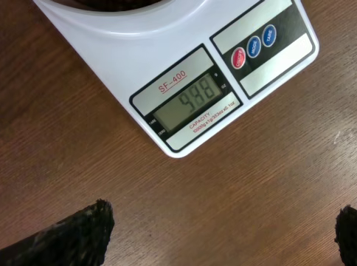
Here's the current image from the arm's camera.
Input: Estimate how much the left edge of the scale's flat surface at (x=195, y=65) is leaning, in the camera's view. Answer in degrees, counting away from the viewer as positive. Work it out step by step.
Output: Normal (right, down, forward): (0.03, 0.29, -0.96)
Result: -5
